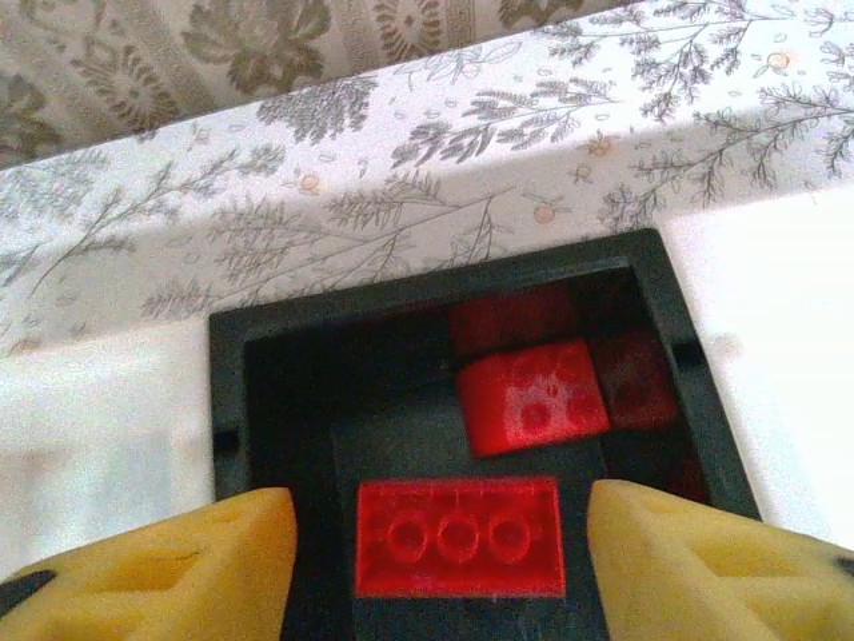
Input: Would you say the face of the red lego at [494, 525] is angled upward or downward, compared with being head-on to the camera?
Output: up
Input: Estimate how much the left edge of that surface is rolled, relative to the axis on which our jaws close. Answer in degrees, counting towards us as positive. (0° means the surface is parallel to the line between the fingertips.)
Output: -8
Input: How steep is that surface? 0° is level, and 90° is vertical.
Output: 11 degrees
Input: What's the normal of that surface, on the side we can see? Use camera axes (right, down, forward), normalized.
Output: [-0.16, -0.49, -0.85]
